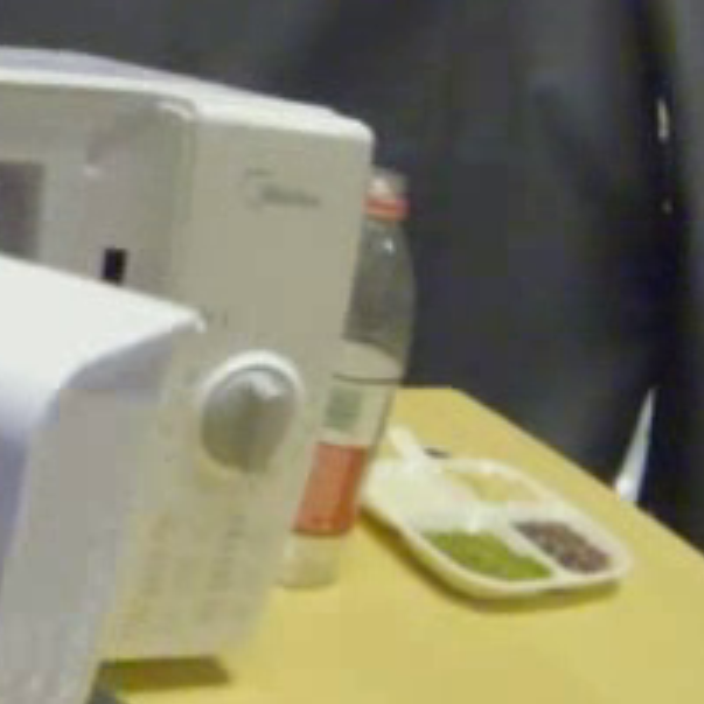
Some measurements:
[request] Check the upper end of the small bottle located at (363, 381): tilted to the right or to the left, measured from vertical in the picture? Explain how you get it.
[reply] Ends: upper (398, 171); lower (303, 587)
Result: to the right
